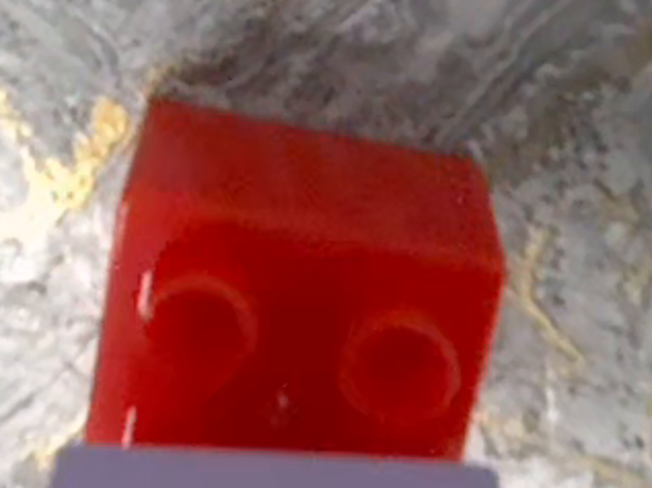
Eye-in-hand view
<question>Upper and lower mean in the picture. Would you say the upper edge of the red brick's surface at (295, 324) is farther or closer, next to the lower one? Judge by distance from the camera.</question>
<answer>Closer</answer>
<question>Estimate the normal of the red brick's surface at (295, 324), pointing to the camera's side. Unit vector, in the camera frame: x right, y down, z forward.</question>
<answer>(0.07, 0.37, -0.93)</answer>
